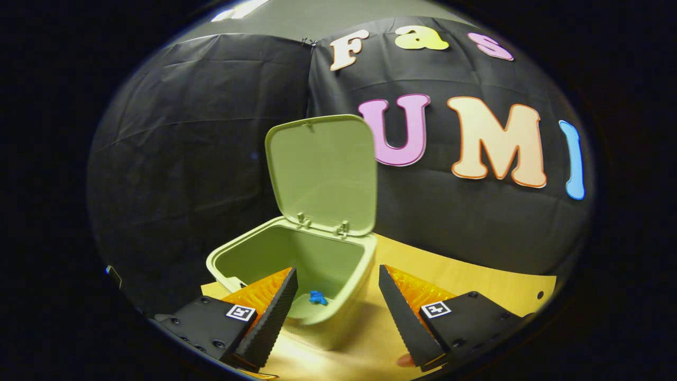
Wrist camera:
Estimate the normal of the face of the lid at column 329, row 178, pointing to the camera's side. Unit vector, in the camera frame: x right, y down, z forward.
[-0.42, 0.30, -0.85]
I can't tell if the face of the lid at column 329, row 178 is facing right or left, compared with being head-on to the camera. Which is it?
Left.
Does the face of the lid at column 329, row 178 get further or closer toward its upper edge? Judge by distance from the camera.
Closer.
